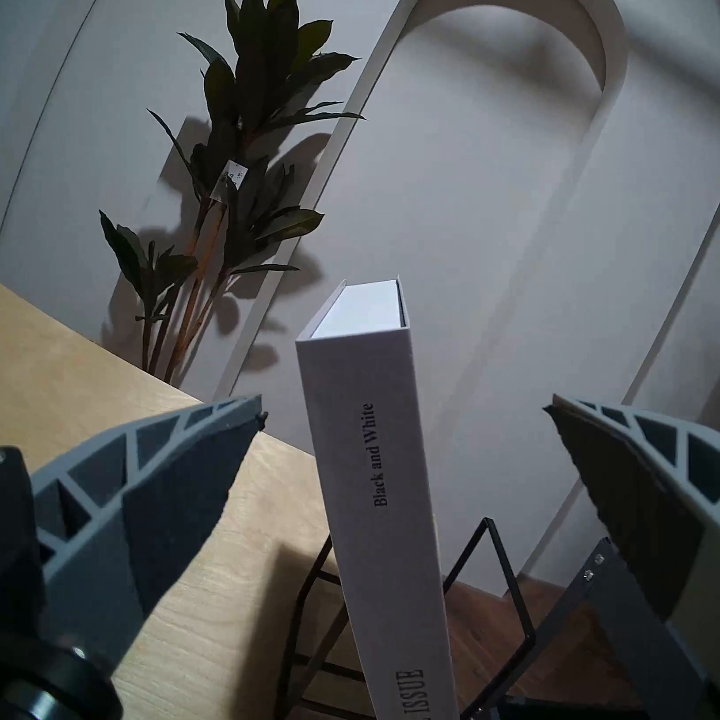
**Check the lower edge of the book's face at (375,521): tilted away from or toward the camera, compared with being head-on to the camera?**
away from the camera

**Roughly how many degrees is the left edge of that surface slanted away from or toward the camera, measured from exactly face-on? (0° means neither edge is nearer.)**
3 degrees away from the camera

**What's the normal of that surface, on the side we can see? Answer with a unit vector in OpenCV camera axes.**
[-0.09, 0.29, -0.95]

